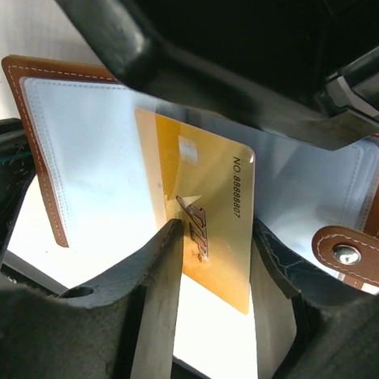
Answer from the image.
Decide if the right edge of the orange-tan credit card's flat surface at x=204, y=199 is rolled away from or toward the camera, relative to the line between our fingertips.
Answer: toward
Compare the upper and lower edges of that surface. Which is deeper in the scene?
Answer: lower
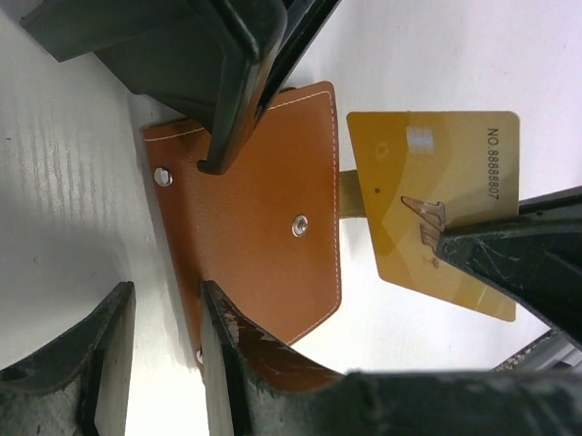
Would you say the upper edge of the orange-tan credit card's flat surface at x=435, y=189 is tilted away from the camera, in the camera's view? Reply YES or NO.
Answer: NO
